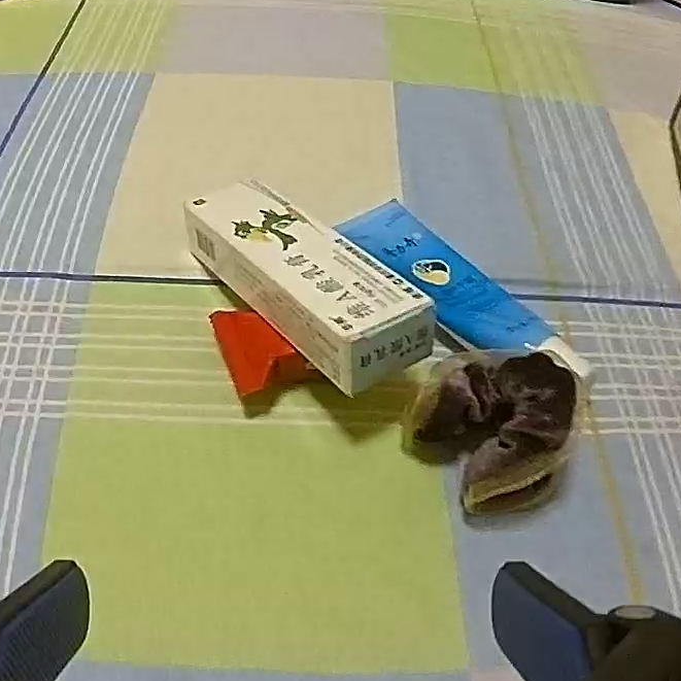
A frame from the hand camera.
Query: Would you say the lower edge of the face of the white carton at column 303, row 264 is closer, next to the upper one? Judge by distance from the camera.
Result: yes
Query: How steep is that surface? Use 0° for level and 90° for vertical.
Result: 15 degrees
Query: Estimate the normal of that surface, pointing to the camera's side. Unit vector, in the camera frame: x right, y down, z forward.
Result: (-0.02, -0.78, -0.62)
